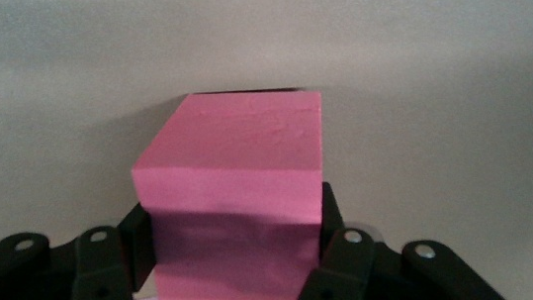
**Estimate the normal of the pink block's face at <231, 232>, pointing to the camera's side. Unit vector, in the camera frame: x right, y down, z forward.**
(-0.14, 0.51, -0.85)

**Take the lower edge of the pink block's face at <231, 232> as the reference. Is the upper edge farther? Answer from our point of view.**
No

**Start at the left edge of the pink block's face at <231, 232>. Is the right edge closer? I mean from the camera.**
Yes

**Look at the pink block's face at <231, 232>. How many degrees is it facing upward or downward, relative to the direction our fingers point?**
13 degrees down

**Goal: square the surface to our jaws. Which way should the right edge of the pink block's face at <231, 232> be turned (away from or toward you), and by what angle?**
Turn it 8 degrees away from me

